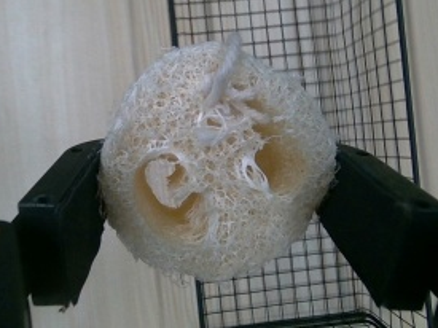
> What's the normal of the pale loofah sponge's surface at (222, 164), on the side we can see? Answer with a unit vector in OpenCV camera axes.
x=0.16, y=0.19, z=-0.97
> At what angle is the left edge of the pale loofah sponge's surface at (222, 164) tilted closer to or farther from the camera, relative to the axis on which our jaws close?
Closer by 2 degrees
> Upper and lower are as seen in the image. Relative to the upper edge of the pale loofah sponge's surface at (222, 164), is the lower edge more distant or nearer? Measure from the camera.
More distant
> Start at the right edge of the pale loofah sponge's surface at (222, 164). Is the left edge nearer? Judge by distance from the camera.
Yep
